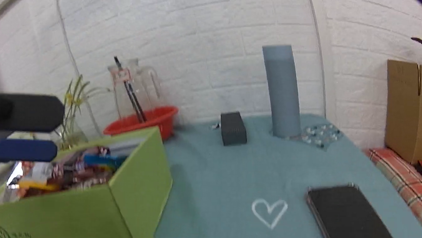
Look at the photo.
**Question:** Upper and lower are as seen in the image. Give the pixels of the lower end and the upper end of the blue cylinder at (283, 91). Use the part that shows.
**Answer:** (286, 138) and (277, 45)

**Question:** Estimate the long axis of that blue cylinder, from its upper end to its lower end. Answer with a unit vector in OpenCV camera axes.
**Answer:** (0.16, 0.96, 0.23)

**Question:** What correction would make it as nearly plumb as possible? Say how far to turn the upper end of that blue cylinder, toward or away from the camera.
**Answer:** turn it toward the camera by 1 deg

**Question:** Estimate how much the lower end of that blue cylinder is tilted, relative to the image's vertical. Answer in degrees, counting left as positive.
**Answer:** -6

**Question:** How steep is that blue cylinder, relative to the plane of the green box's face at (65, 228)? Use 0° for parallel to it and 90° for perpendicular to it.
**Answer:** 1 deg

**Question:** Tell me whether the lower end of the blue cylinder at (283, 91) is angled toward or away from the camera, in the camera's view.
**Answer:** away from the camera

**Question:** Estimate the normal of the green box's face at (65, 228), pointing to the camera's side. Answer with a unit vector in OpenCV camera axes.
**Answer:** (-0.07, 0.26, -0.96)

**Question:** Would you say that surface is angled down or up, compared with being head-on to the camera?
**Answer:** down

